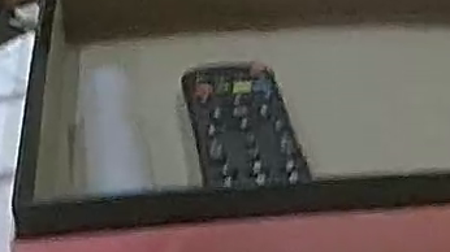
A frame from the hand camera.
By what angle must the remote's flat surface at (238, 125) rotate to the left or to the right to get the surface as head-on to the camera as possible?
turn it right by 2 deg
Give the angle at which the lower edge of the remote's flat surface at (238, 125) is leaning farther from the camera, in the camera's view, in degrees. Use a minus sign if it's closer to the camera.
-59
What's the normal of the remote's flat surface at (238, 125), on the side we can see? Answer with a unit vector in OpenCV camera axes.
x=-0.03, y=-0.86, z=-0.51
